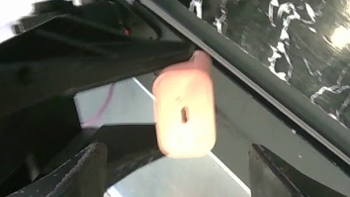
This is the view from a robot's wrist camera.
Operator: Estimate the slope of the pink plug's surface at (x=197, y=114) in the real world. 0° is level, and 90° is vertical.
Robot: 45 deg.
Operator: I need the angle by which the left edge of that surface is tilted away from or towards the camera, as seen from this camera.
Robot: 3 deg away.
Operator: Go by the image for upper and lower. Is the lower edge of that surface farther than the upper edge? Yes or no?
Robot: Yes.
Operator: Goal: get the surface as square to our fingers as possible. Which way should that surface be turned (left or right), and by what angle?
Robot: Turn it 6 deg right.
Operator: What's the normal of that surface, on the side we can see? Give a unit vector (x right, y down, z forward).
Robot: (-0.11, 0.29, -0.95)
